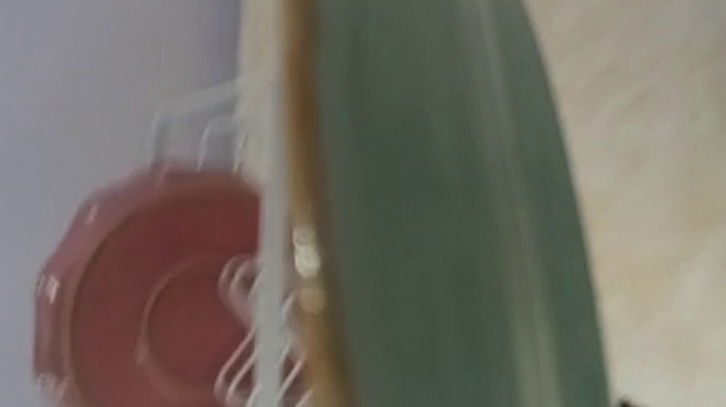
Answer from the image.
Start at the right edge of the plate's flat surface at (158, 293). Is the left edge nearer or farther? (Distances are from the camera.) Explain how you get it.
Normal (right, down, forward): x=0.45, y=0.00, z=-0.89
Result: nearer
